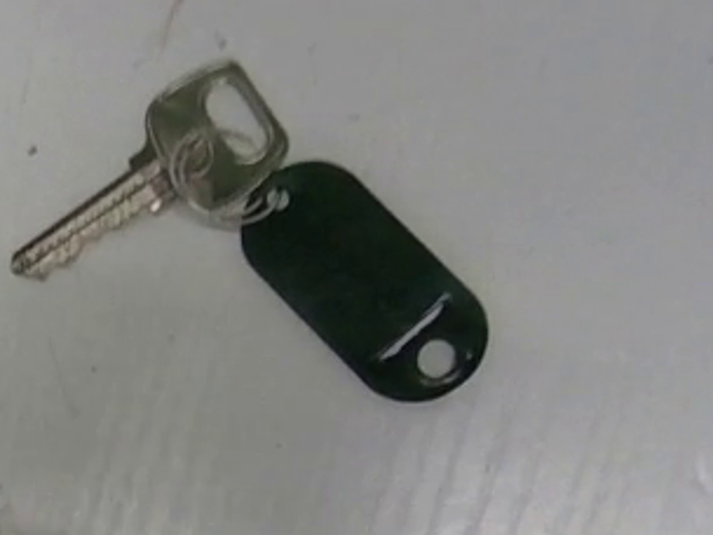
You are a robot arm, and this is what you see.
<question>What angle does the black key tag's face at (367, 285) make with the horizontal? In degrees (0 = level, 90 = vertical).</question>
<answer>4 degrees</answer>
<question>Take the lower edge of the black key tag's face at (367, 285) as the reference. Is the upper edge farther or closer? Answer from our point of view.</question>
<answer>farther</answer>
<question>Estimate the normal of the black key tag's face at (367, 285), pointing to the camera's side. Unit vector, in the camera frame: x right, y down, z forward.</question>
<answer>(0.02, -0.16, -0.99)</answer>
